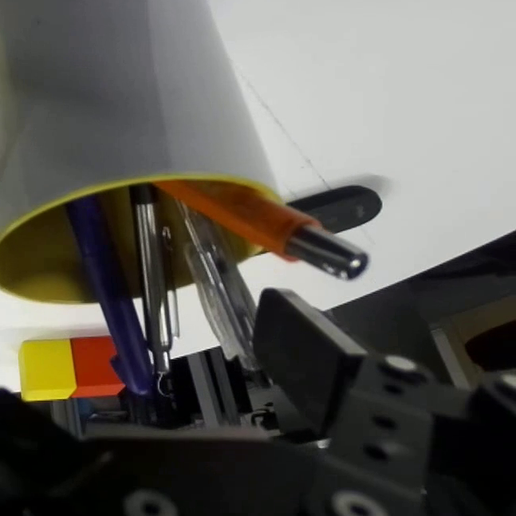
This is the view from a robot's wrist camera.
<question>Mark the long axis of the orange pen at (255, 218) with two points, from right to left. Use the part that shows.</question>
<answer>(365, 268) and (160, 175)</answer>
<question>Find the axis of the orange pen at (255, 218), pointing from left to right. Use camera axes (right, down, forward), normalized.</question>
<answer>x=0.77, y=0.43, z=-0.47</answer>
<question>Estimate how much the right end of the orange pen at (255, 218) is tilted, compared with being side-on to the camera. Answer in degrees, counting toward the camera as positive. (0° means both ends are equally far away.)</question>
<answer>31</answer>
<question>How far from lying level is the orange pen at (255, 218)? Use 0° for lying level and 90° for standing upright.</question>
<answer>50 degrees</answer>
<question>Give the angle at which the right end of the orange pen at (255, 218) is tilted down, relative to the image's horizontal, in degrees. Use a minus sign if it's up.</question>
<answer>24</answer>
